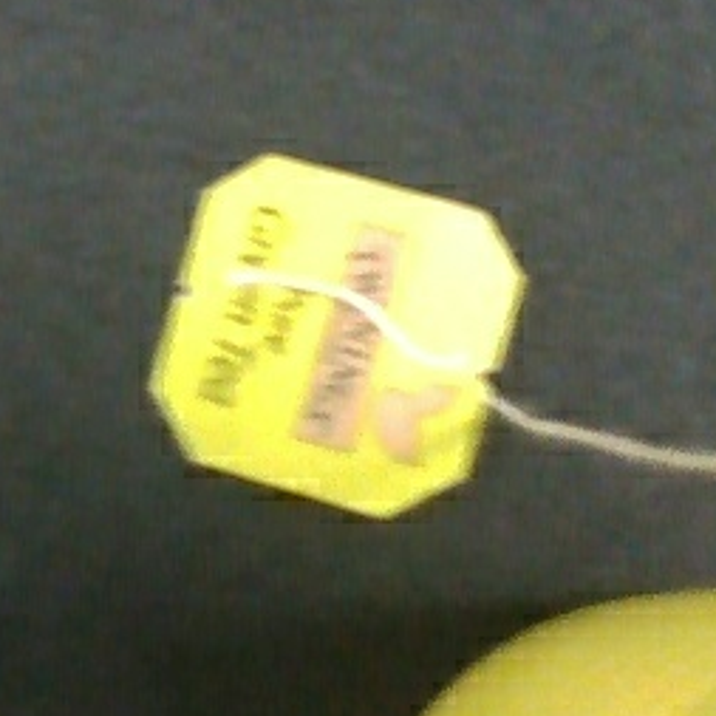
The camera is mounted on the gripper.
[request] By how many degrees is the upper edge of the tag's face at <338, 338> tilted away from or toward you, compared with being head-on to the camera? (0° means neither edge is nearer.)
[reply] 1 degree away
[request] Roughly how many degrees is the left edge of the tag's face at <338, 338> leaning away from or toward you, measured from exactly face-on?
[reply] 6 degrees toward
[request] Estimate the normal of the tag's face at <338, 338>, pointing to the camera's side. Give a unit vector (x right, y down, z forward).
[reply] x=0.11, y=-0.01, z=-0.99
